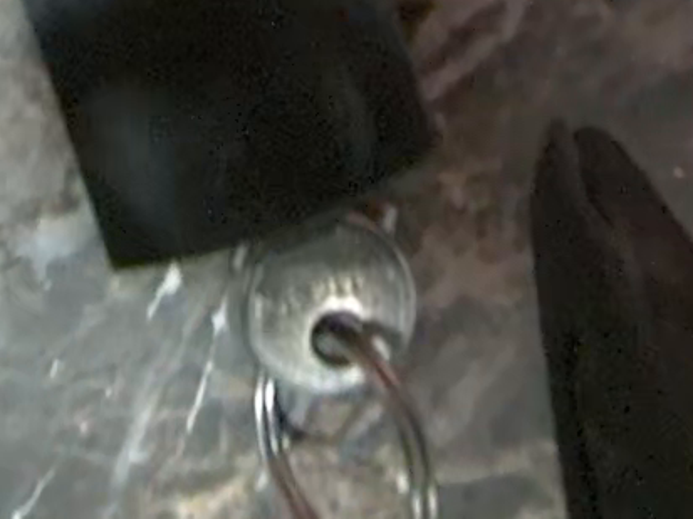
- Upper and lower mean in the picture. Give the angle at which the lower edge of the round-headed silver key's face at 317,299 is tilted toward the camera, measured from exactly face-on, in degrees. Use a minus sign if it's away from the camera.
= -35
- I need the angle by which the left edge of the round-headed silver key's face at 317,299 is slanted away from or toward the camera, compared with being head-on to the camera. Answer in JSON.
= {"direction": "toward", "degrees": 4}
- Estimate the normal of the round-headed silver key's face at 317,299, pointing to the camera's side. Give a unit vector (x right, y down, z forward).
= (0.08, 0.55, -0.83)
